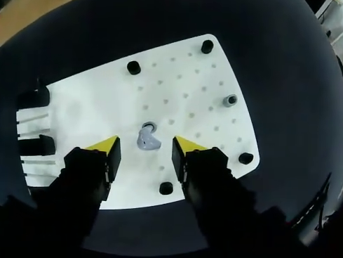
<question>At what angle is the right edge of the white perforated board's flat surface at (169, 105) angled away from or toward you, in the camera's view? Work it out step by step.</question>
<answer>Normal (right, down, forward): x=0.03, y=-0.01, z=-1.00
Result: Away by 1 degree</answer>
